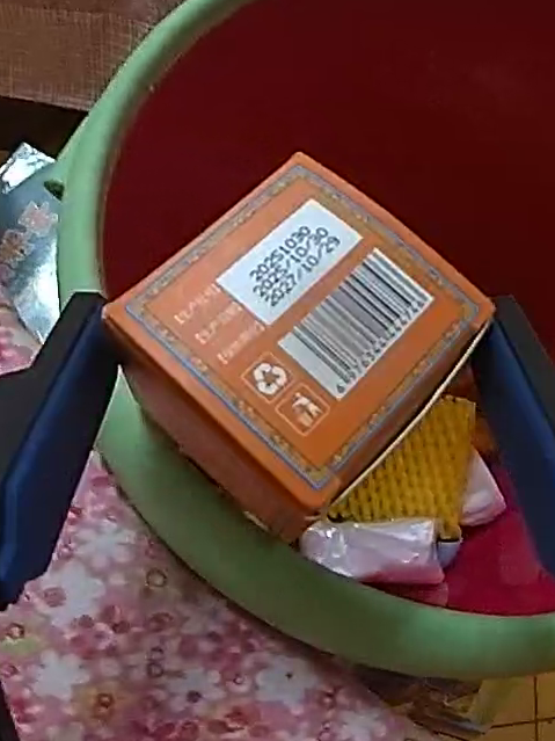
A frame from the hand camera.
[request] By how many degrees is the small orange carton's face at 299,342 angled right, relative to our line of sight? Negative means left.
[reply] 6
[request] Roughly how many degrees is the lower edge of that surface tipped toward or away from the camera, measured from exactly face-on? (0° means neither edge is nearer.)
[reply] toward the camera by 20 degrees
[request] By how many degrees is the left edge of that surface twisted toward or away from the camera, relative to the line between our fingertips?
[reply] toward the camera by 5 degrees
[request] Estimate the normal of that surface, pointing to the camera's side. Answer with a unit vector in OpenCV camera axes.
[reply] (0.07, -0.30, -0.95)
